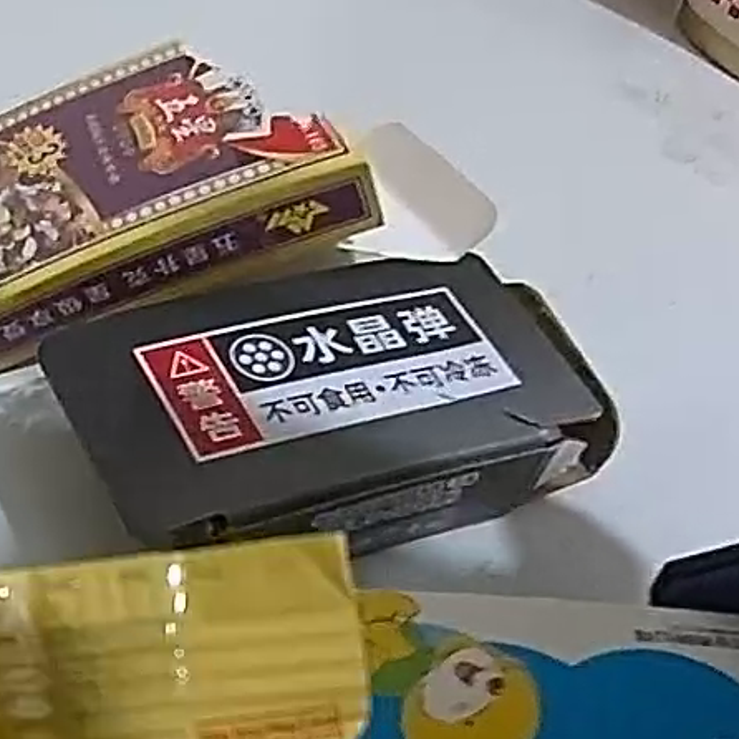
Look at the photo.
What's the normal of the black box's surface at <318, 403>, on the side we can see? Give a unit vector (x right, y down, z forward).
x=0.25, y=-0.64, z=-0.72
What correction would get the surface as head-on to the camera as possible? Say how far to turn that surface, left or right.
Turn it 16° left.
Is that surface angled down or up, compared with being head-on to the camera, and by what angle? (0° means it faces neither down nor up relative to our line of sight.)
39° up.
